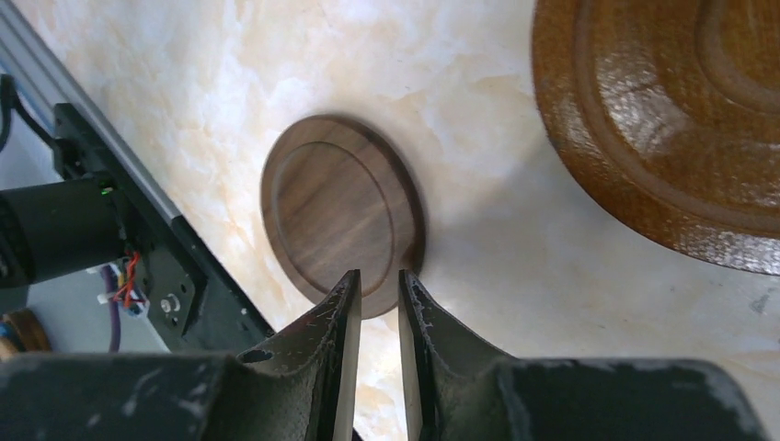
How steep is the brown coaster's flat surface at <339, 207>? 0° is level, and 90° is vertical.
1 deg
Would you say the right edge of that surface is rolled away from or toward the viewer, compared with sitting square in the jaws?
toward the viewer
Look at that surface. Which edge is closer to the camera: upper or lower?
the upper edge
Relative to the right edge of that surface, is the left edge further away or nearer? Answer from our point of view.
further away
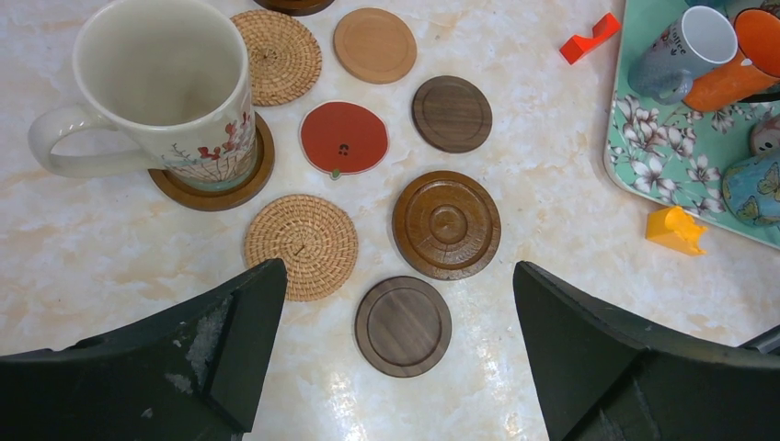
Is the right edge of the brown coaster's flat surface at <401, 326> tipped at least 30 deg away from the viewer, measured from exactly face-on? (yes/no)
no
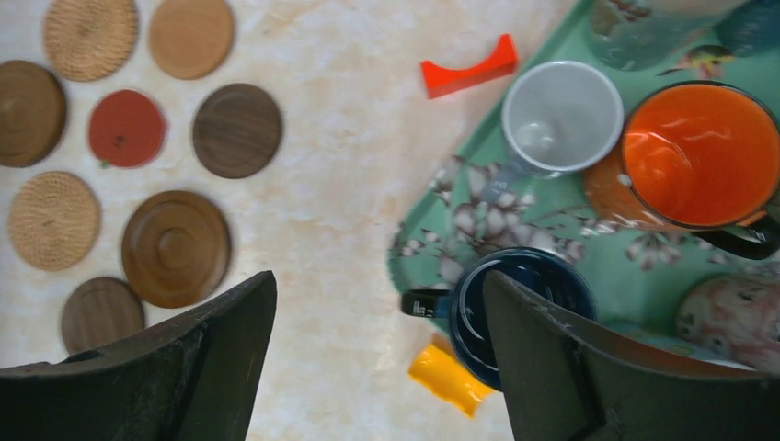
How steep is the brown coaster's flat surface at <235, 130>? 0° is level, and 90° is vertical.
0 deg
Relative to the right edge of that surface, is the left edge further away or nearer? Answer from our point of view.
further away
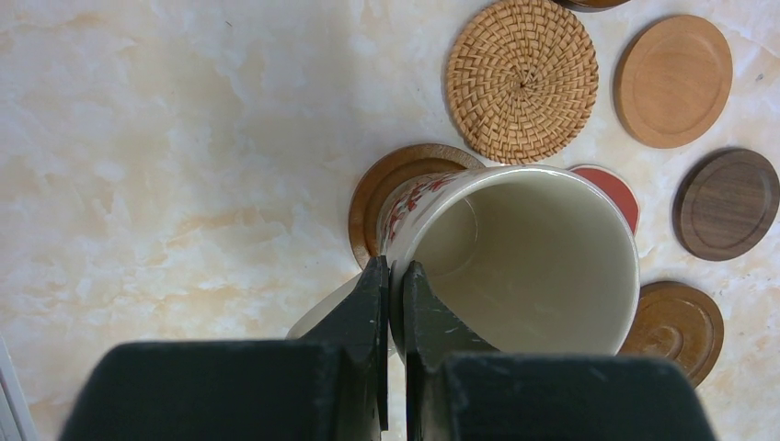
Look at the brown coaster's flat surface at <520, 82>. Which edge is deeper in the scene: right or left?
the right edge
